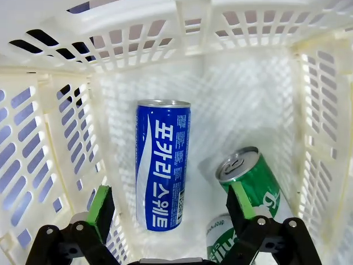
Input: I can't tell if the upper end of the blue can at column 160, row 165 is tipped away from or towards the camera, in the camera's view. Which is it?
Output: towards
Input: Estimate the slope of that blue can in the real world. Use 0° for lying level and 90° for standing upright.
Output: 0°
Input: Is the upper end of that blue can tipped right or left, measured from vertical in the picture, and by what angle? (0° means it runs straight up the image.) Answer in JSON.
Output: {"direction": "right", "degrees": 1}
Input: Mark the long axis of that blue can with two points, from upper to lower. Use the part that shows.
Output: column 161, row 99 and column 159, row 231
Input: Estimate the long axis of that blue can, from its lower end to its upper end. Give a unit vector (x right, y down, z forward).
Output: (0.04, -0.97, -0.24)
